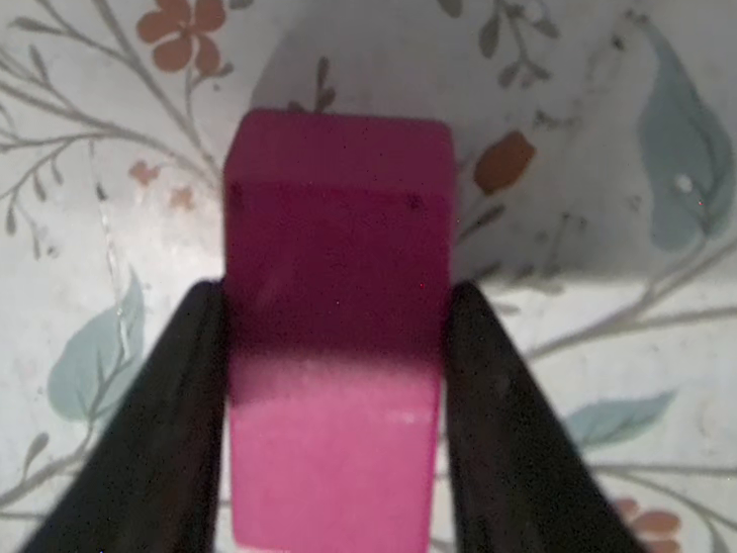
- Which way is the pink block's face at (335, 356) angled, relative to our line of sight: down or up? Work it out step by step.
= Normal (right, down, forward): (-0.03, 0.62, -0.78)
Result: down
